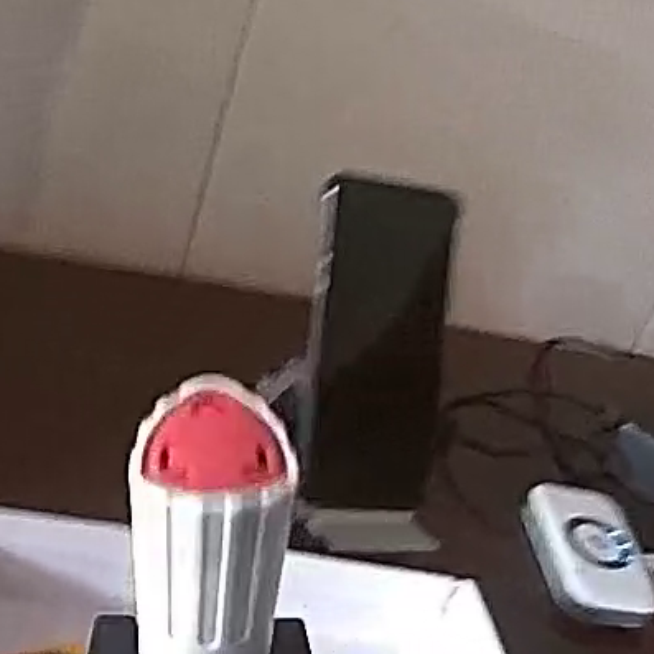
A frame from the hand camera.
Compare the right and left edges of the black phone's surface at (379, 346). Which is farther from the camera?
Right.
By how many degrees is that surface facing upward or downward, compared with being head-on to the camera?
Down by 6°.
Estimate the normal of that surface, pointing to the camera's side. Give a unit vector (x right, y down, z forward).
[0.41, 0.08, -0.91]
